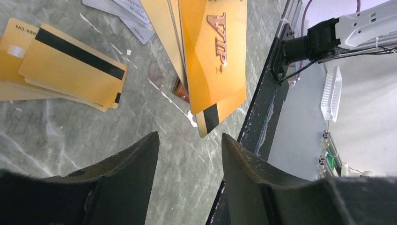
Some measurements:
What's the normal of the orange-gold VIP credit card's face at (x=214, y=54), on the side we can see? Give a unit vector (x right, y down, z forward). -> x=0.69, y=0.31, z=-0.66
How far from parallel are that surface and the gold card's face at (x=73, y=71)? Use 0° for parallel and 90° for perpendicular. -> 21 degrees
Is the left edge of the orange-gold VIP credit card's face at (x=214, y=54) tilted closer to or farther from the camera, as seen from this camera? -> Closer
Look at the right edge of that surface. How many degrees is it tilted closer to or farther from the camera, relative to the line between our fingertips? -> Farther by 44 degrees
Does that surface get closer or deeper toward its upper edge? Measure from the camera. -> Closer
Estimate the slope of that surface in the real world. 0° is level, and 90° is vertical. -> 21 degrees
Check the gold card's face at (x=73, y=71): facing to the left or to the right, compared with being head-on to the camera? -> Right
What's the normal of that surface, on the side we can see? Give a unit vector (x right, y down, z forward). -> x=0.71, y=-0.06, z=-0.71
